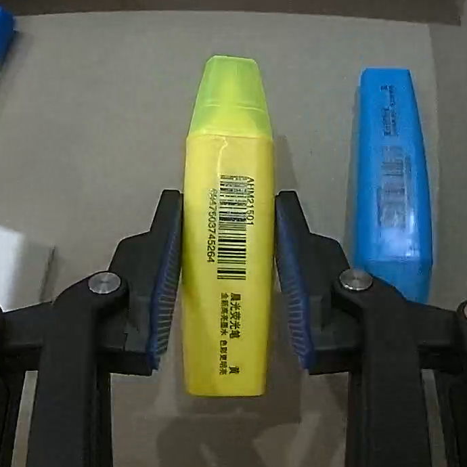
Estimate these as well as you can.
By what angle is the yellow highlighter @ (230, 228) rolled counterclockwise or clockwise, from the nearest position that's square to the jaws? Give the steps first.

Ends: upper (236, 56); lower (222, 398)
Axis, lower to upper (right, down, forward): [0.04, -0.98, 0.18]
Fingers: [-0.02, -0.55, 0.84]
Result: Clockwise by 3 degrees

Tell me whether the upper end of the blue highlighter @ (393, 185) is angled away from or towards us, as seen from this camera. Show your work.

Ends: upper (384, 65); lower (392, 304)
Axis, lower to upper (right, down, forward): [0.12, -0.97, 0.22]
Result: Away from us

